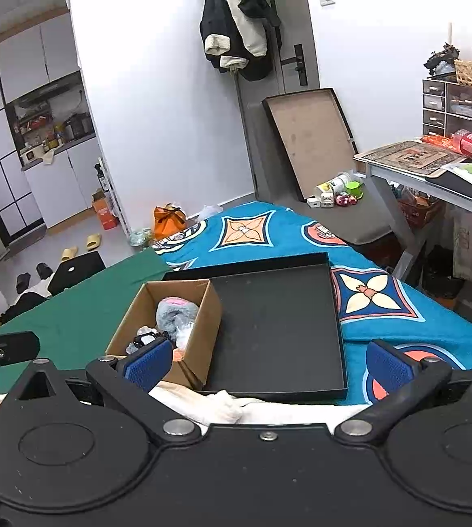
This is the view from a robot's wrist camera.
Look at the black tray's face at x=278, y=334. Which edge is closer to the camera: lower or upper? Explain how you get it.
Normal (right, down, forward): x=-0.22, y=-0.79, z=-0.57
Result: Lower.
